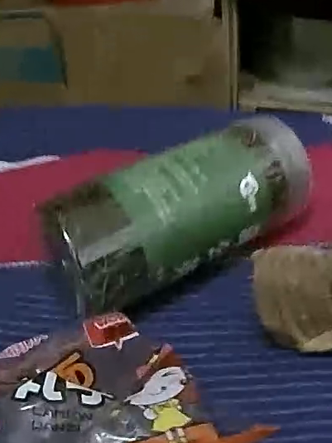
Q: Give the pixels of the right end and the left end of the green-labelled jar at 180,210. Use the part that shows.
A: 305,149 and 57,274
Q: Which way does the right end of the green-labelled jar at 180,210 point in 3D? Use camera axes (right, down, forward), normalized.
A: x=0.80, y=-0.41, z=0.45
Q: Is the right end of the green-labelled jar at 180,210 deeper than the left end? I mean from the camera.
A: yes
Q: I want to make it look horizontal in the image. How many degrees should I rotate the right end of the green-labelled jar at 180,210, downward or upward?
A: turn it 27° down
